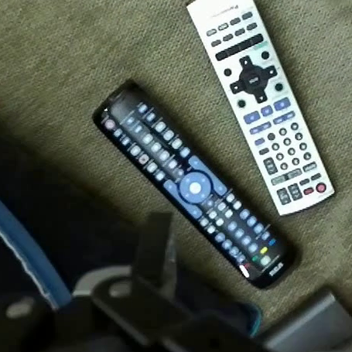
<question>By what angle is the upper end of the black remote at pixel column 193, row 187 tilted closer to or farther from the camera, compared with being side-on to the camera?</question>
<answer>6° closer to the camera</answer>
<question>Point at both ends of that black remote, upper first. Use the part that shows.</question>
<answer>column 108, row 96 and column 279, row 278</answer>
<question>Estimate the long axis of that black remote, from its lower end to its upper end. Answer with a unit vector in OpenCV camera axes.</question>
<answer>[-0.68, -0.73, -0.06]</answer>
